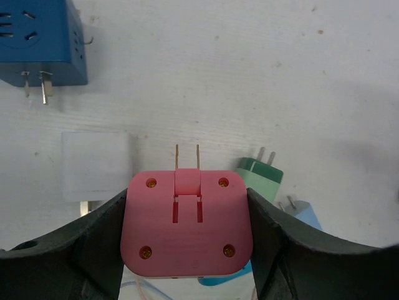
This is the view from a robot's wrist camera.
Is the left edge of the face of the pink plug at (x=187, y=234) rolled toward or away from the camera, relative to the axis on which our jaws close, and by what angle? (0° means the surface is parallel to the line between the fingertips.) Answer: Toward by 2°.
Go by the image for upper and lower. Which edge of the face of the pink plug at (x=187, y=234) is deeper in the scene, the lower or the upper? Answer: Upper.
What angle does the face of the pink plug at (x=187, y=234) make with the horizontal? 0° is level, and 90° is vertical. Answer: 30°.
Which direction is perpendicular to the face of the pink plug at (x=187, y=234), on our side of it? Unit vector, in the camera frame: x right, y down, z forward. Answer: [0.03, -0.49, -0.87]
